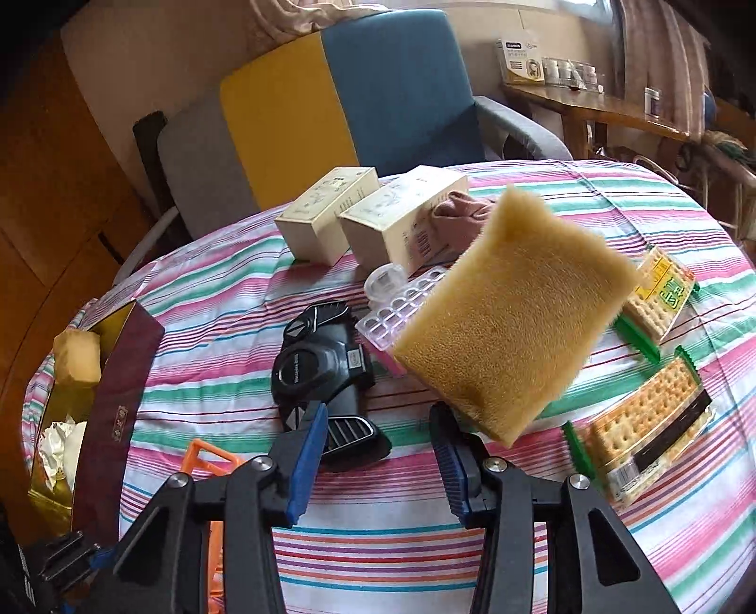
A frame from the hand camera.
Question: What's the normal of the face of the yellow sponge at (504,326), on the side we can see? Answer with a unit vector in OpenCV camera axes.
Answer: (-0.37, -0.17, -0.91)

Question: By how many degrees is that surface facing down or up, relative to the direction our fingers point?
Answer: up by 20 deg

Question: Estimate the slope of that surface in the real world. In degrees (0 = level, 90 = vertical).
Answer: 31 deg

